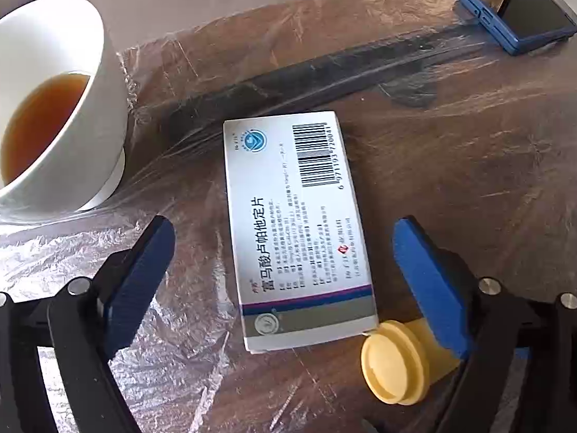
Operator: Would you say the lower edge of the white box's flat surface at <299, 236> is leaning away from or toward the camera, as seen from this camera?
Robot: toward
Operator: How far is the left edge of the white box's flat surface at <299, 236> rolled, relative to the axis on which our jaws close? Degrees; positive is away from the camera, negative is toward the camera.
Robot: -3
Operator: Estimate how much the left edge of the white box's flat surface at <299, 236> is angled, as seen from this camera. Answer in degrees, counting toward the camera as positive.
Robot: 7
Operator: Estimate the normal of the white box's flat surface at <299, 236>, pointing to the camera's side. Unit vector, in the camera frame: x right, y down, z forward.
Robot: x=0.08, y=-0.22, z=-0.97
